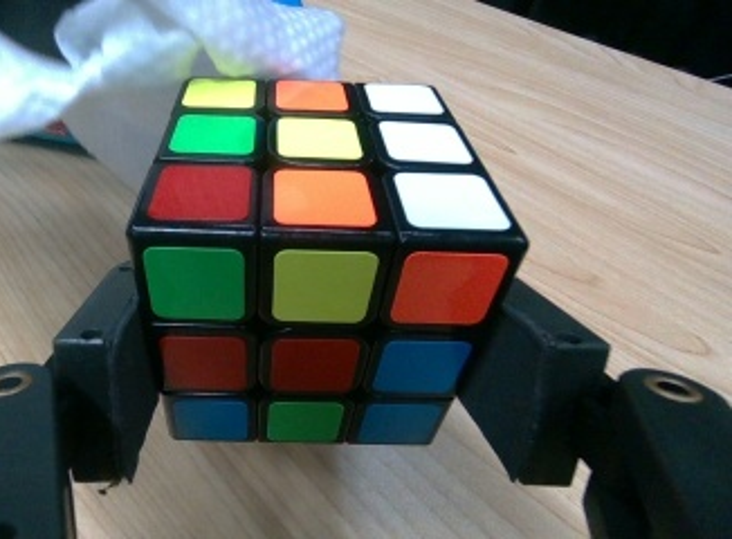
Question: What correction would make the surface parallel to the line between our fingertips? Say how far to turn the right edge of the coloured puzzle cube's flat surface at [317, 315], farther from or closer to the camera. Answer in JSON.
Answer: {"turn": "farther", "degrees": 1}

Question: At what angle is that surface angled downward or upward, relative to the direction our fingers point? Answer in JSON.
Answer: {"direction": "down", "degrees": 20}

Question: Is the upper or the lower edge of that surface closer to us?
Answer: The upper edge

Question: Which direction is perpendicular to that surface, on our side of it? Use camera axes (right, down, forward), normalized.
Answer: [0.16, 0.61, -0.78]

